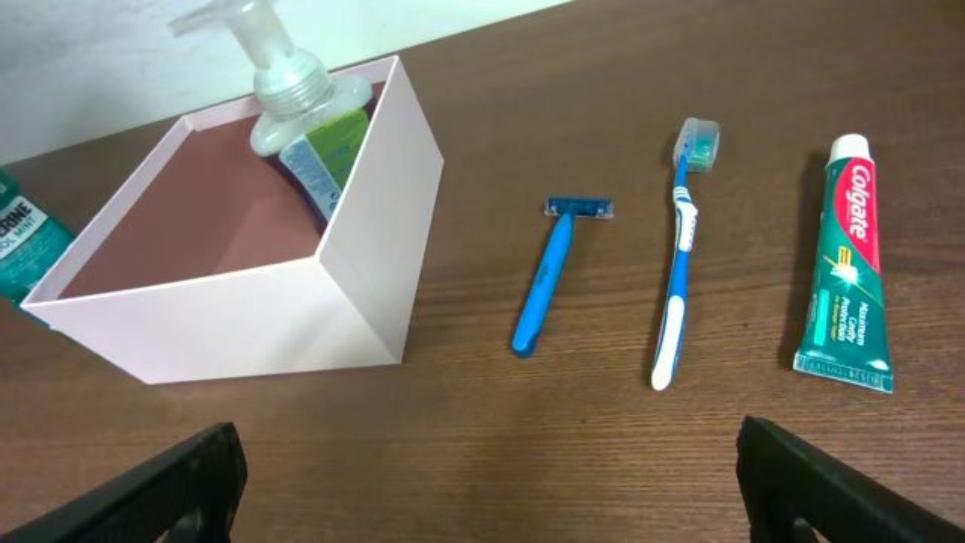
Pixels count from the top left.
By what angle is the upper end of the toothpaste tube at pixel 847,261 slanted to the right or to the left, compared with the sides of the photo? 2° right
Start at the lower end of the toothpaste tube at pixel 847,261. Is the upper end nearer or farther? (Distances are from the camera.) farther
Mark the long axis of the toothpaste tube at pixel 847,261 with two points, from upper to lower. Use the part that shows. 852,134 and 841,386
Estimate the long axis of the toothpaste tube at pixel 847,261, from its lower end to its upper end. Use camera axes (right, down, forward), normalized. [0.36, -0.82, 0.44]
